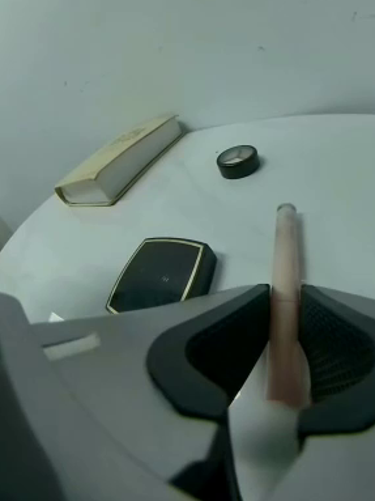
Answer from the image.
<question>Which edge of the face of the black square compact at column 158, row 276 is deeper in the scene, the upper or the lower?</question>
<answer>Upper</answer>
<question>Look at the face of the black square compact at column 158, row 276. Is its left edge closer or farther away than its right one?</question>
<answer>Farther away</answer>
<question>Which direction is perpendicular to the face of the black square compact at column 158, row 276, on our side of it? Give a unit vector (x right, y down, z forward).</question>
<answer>x=-0.47, y=-0.57, z=-0.67</answer>
